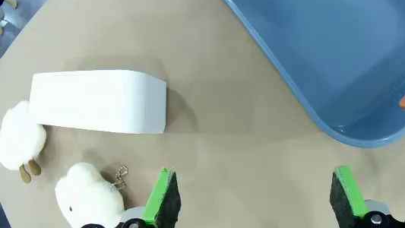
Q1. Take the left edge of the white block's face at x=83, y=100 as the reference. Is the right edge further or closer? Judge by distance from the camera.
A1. closer

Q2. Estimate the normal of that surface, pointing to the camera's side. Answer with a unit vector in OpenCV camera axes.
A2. x=-0.29, y=-0.06, z=-0.96

